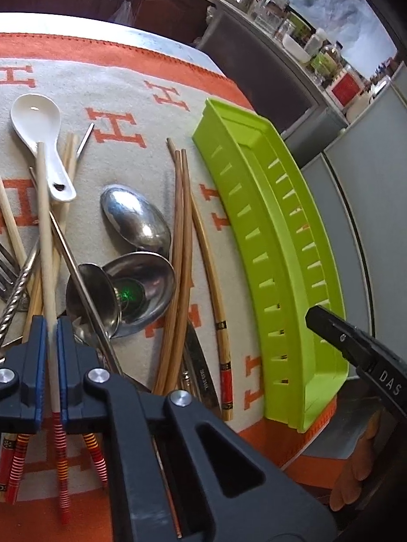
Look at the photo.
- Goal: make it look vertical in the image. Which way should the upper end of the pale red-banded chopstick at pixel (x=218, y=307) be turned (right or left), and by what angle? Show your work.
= Ends: upper (x=189, y=196); lower (x=227, y=421)
Result: Turn it right by 9°
